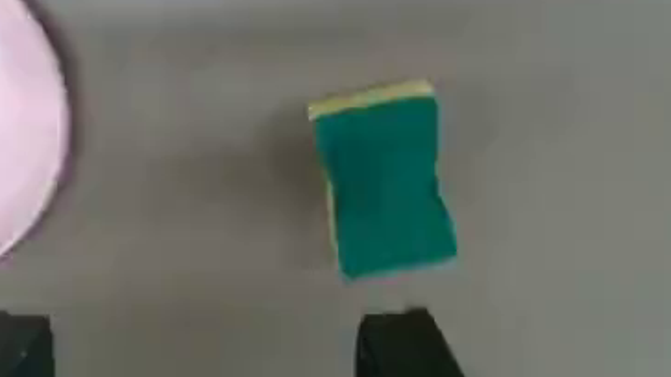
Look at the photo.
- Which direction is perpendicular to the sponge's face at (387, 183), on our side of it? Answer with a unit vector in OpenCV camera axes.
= x=0.16, y=0.33, z=-0.93
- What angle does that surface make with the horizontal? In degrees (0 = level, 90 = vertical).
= 1 degree
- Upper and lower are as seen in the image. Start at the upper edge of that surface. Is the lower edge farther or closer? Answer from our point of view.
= Farther
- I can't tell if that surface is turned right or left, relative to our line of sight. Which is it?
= Right
